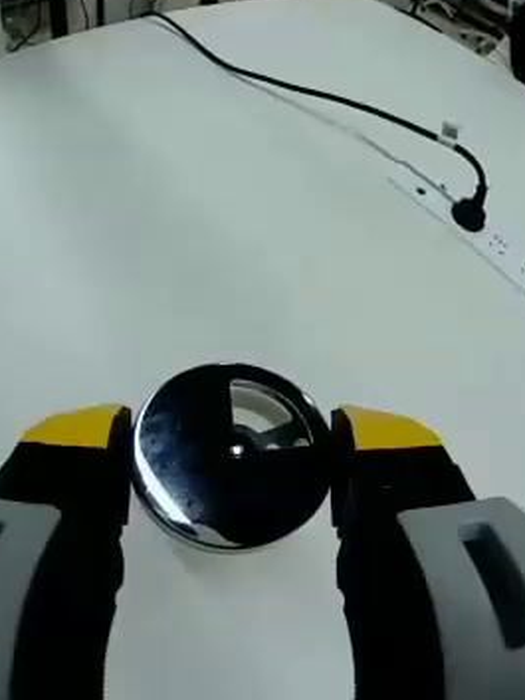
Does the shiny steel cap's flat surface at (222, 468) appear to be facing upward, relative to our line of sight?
Yes

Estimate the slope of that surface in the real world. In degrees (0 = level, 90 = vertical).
12°

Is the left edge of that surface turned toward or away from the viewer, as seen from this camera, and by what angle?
6° toward

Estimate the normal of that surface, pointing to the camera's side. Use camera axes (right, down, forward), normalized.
x=0.16, y=-0.59, z=-0.79

